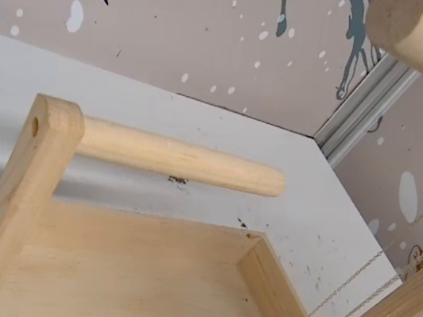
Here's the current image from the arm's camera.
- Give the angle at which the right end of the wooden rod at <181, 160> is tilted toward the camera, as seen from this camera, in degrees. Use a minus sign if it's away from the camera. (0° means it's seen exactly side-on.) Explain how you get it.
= Ends: right <284, 188>; left <79, 133>
Axis, left to right (right, down, forward): x=0.68, y=0.19, z=0.70
Result: -44
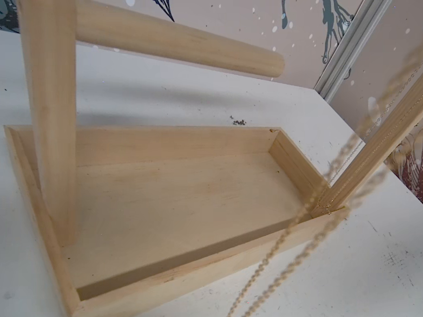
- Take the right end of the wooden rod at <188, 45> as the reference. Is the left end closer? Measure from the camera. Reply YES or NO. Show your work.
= Ends: left <73, 20>; right <284, 66>
Axis, right to left (right, down, forward): x=-0.79, y=0.09, z=-0.61
Result: YES
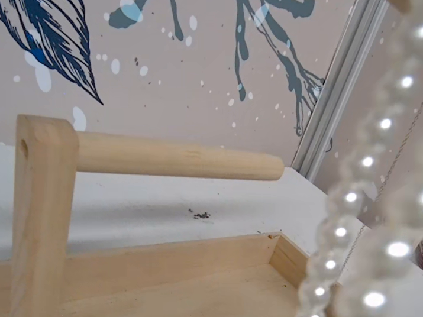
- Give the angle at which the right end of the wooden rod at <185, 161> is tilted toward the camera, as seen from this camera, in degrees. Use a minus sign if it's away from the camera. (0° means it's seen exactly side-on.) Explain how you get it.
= Ends: right <284, 169>; left <75, 152>
Axis, left to right (right, down, forward): x=0.73, y=0.04, z=0.68
Result: -42
